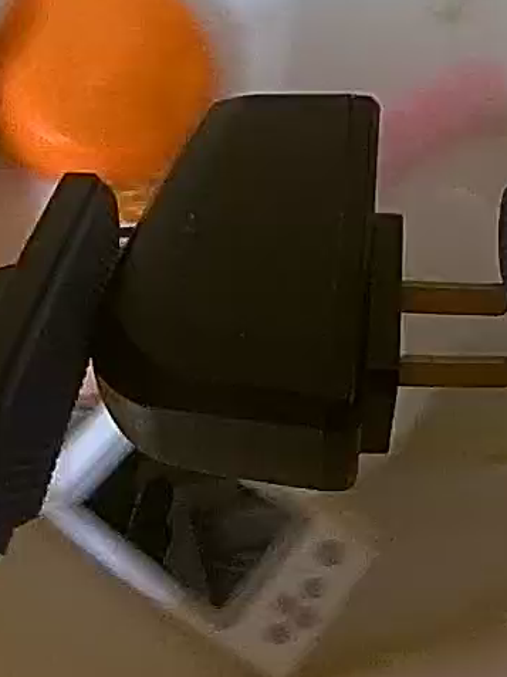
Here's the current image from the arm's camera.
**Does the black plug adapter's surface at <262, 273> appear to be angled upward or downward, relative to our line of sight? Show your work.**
Normal (right, down, forward): [-0.04, -0.43, -0.90]
Result: Up.

